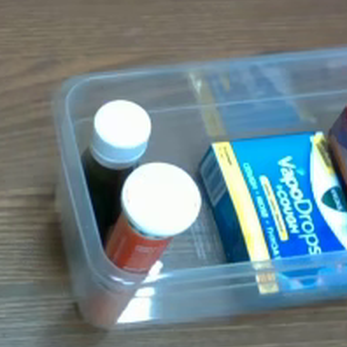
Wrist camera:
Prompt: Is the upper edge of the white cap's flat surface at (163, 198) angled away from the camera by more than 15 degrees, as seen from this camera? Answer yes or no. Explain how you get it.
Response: Normal (right, down, forward): (0.26, -0.47, -0.84)
Result: Yes.

